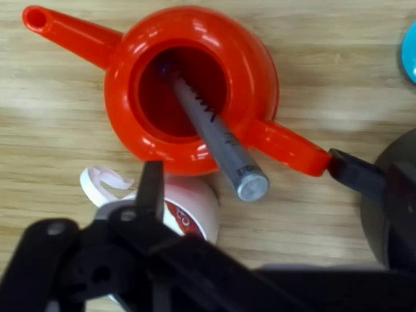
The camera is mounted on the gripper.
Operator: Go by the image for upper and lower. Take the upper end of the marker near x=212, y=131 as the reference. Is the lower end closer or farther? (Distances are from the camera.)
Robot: closer
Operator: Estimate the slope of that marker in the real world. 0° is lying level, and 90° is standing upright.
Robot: 53°
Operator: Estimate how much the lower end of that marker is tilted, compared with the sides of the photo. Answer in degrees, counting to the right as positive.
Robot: 37
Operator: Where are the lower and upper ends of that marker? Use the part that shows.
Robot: x=261, y=197 and x=163, y=66
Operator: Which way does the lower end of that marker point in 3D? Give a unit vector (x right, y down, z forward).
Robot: [0.34, 0.52, -0.78]
